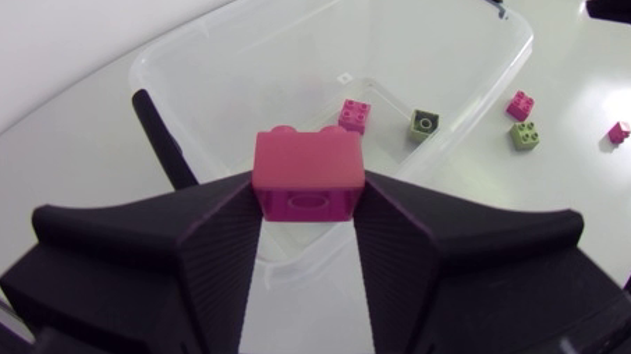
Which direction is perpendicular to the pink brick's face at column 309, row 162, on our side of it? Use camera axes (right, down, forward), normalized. x=0.01, y=-0.35, z=-0.94
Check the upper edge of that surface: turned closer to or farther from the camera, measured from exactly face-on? farther
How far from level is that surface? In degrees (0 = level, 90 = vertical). 3°
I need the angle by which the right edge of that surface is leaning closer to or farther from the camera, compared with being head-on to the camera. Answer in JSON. {"direction": "none", "degrees": 0}
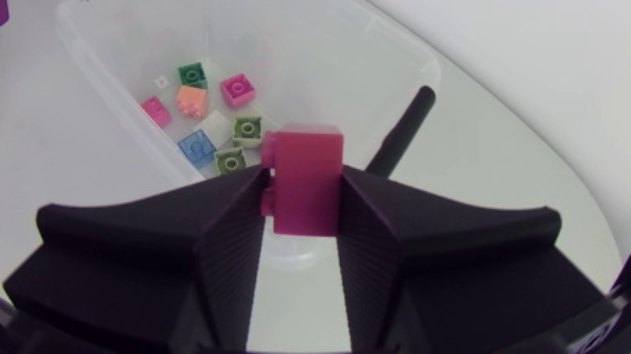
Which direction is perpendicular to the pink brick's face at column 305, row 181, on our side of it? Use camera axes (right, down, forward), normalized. x=0.02, y=0.27, z=-0.96
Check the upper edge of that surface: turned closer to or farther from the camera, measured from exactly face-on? closer
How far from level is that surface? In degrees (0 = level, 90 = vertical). 38°
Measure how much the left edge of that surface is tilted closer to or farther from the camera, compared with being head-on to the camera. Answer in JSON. {"direction": "none", "degrees": 0}
